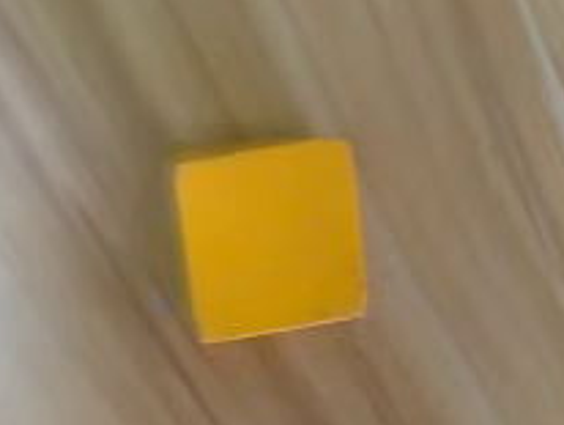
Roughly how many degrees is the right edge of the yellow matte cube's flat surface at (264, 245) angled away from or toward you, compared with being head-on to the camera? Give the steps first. Normal (right, down, forward): x=0.15, y=0.11, z=-0.98
Result: Away from me by 8 deg
